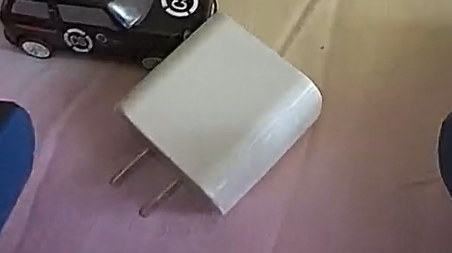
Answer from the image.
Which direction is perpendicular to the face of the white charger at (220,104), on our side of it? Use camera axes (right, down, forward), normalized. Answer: x=-0.06, y=-0.32, z=-0.95
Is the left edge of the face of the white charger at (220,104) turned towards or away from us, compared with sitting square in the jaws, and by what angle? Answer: away by 3°
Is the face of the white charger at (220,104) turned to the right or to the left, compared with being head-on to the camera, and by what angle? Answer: left by 4°
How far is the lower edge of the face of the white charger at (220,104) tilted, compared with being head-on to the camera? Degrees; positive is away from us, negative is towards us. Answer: -21
